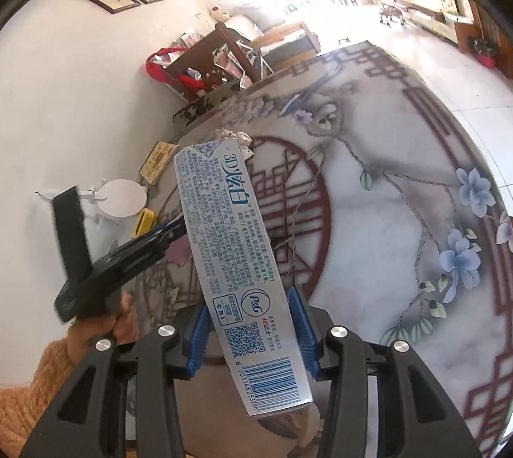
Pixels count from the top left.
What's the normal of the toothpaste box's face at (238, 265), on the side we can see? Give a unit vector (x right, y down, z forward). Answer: [-0.01, -0.20, -0.98]
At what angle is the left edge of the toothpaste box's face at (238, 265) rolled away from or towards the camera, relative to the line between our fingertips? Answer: away by 2 degrees
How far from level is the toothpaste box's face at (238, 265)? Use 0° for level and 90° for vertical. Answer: 36 degrees
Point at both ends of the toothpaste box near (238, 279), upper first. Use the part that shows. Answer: (203, 143) and (280, 412)
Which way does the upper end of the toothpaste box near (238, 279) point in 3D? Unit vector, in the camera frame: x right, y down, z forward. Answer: [-0.28, -0.94, 0.20]
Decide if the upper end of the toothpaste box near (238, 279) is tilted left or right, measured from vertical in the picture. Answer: left
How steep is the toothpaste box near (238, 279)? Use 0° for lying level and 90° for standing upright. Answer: 21 degrees
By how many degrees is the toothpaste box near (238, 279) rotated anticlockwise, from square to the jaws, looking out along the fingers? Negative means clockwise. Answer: 18
